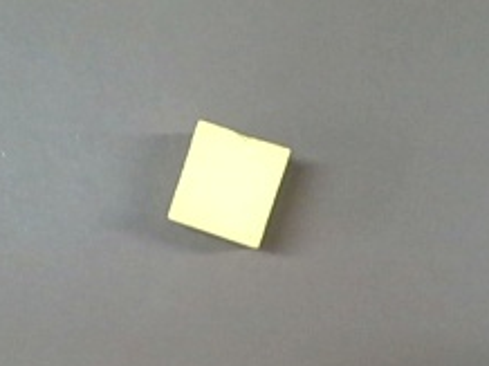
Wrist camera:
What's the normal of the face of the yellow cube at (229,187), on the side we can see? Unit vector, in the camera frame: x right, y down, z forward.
[0.02, -0.08, -1.00]
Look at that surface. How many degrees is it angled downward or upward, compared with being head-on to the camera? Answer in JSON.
{"direction": "up", "degrees": 4}
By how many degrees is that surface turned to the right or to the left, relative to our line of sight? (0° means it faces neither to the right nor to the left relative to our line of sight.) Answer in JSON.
{"direction": "none", "degrees": 0}
